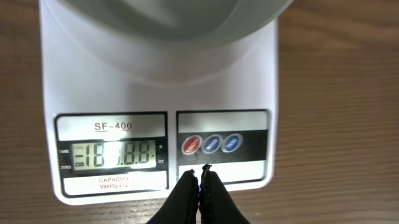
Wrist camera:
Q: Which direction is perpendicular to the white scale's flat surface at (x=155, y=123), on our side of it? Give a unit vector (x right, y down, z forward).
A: x=0.18, y=0.12, z=-0.98
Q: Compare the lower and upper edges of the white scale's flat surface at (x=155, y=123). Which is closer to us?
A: the upper edge
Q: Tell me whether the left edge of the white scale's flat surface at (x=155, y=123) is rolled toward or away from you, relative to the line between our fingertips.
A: toward me
